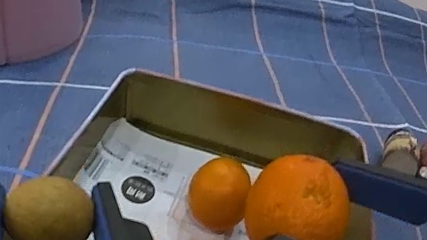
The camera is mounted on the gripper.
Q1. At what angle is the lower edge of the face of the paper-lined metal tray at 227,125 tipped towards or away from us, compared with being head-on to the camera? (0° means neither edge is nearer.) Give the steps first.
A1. Normal (right, down, forward): x=-0.21, y=0.64, z=-0.74
Result: away by 41 degrees

